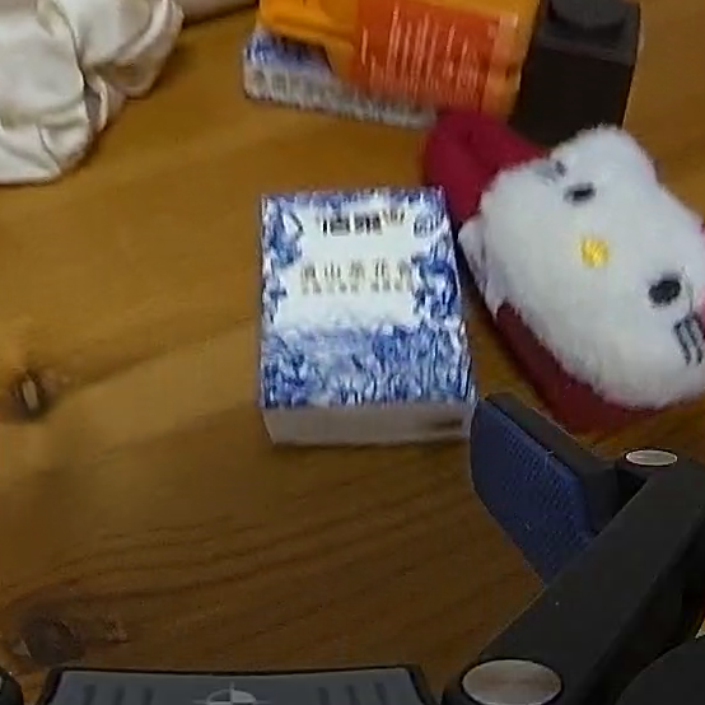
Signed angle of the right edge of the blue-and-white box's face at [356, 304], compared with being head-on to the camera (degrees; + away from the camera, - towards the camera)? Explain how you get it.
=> Normal (right, down, forward): x=-0.01, y=-0.54, z=-0.84
Result: 0
